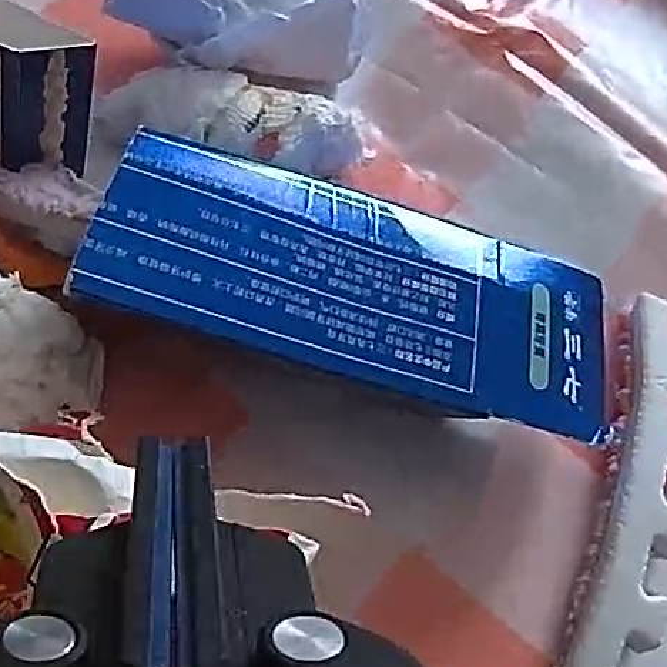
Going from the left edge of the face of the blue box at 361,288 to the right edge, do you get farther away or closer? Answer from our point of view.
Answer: Farther away.
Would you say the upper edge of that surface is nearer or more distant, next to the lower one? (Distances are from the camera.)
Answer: More distant.
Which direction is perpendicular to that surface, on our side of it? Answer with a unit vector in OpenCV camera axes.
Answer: [0.37, -0.39, -0.84]
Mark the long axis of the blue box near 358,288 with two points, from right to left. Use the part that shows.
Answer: 623,372 and 91,203
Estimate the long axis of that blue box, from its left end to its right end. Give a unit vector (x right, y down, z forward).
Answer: [0.92, 0.28, 0.27]
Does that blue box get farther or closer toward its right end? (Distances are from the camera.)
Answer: Farther.
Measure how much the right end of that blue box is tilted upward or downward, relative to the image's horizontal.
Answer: 18° down.
